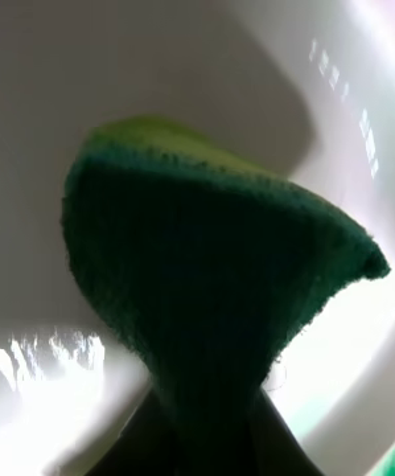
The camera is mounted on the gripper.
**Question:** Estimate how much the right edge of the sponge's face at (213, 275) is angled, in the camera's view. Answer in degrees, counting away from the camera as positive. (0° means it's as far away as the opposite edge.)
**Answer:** 3

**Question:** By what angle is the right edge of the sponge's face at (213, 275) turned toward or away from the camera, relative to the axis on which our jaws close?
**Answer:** away from the camera by 2°

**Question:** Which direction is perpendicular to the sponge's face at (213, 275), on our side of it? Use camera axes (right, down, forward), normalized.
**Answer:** (0.02, 0.01, -1.00)

